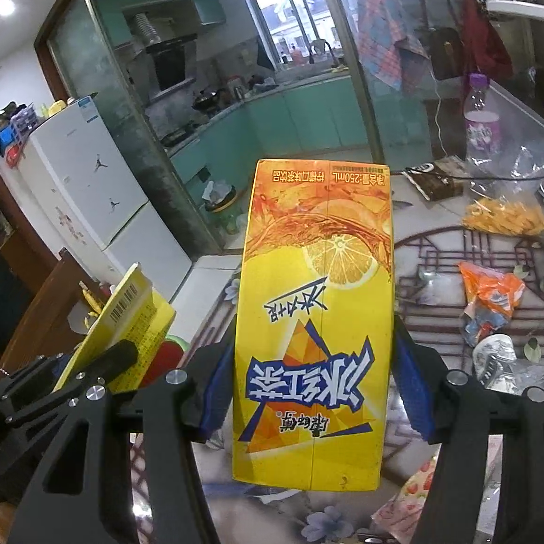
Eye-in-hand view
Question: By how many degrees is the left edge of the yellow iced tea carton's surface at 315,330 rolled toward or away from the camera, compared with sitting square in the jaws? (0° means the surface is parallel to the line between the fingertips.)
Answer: 1 degree away from the camera.

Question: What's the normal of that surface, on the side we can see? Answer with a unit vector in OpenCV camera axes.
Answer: [-0.15, -0.17, -0.97]

